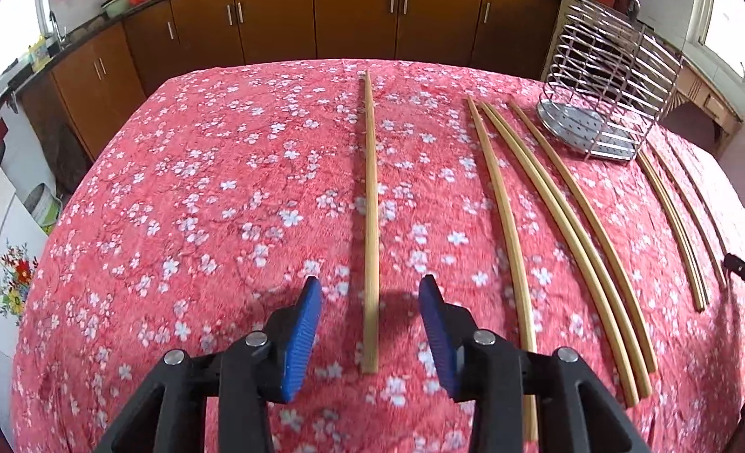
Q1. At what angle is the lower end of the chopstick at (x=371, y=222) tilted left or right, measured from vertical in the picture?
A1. right by 1 degree

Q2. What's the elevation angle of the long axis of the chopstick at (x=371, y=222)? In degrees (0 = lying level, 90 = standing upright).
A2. 0 degrees

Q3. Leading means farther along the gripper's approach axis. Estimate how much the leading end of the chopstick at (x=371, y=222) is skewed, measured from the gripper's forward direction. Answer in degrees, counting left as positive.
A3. 0

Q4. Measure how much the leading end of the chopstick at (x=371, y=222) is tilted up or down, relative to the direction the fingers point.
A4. up by 36 degrees

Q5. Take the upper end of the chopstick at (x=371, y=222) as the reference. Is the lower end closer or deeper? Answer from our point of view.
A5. closer

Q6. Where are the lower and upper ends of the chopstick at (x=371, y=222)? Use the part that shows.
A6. (x=373, y=373) and (x=369, y=71)

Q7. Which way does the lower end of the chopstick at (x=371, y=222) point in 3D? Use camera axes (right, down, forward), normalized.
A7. x=0.01, y=0.81, z=-0.58

